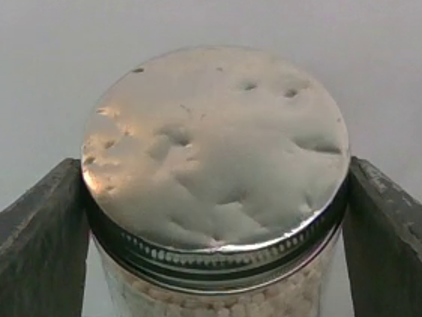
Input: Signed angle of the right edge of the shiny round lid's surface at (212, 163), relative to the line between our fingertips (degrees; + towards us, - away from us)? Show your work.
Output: Normal (right, down, forward): (-0.05, -0.53, -0.85)
Line between the fingertips: (1.00, 0.00, -0.02)
Result: 2
